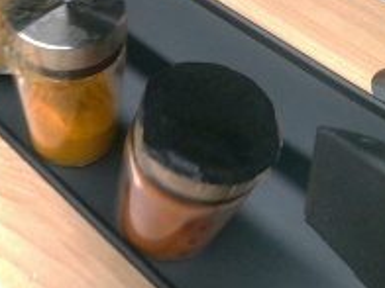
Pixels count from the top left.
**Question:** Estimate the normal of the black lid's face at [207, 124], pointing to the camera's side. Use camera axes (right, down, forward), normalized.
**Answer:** (0.21, -0.48, -0.85)

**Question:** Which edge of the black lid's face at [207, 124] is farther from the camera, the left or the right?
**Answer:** Right

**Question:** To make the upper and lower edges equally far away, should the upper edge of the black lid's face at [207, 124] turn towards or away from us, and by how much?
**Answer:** Turn it towards us by 32°

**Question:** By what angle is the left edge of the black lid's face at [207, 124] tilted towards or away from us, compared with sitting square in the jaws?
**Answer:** Towards by 2°

